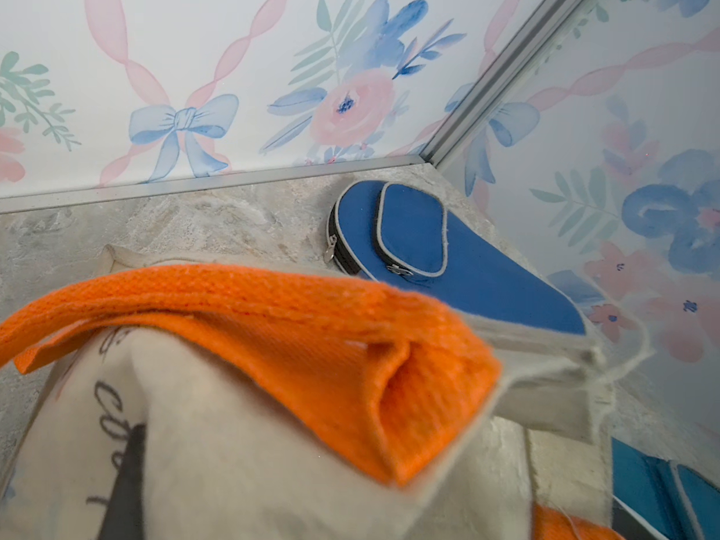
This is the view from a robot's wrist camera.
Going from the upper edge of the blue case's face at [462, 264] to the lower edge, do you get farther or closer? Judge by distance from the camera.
Closer.
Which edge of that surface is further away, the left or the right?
Right.
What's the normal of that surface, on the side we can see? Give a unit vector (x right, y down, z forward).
[0.55, -0.52, -0.66]
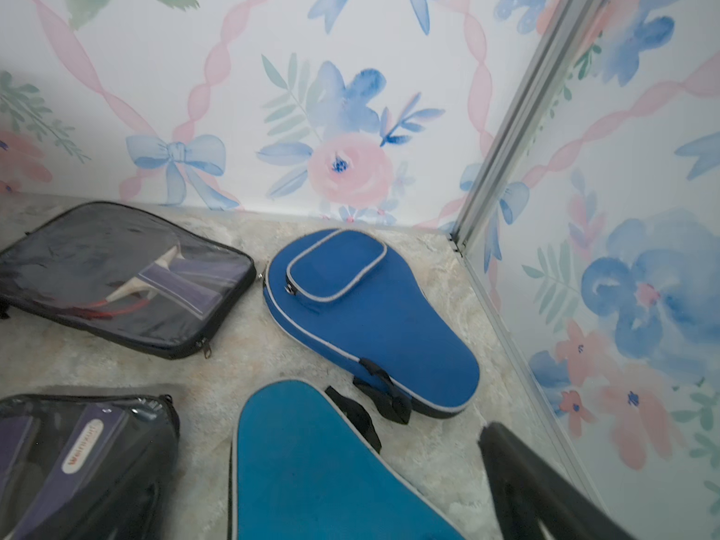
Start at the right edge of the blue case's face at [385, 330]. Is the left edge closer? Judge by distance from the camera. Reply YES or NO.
YES
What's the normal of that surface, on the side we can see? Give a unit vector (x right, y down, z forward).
[0.17, -0.66, -0.73]
